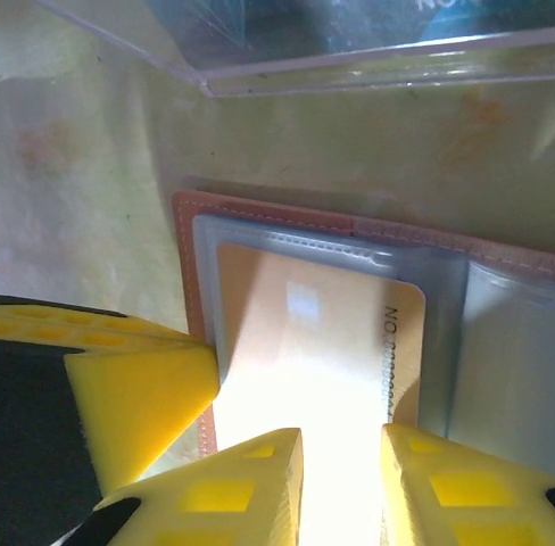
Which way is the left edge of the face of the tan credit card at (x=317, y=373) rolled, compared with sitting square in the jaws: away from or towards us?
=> away from us
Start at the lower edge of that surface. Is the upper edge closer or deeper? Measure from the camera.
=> closer
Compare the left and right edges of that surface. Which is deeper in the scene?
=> the left edge
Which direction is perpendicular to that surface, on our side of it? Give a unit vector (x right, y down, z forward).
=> (-0.63, 0.32, -0.71)
